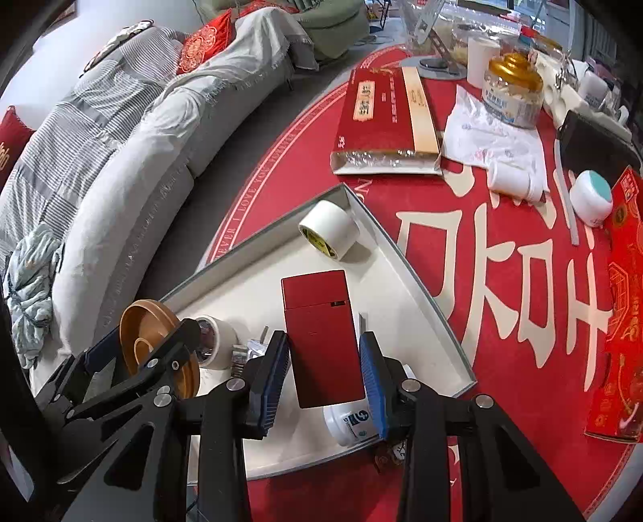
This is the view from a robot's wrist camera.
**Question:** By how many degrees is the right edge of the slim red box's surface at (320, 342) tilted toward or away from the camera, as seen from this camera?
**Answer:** Toward by 6 degrees.

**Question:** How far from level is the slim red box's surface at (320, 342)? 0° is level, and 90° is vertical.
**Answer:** 16 degrees.

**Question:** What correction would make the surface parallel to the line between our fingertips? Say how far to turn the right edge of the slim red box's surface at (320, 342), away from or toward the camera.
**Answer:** Turn it away from the camera by 5 degrees.

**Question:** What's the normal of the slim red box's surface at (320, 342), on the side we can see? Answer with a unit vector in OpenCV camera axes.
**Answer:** [-0.10, -0.22, -0.97]

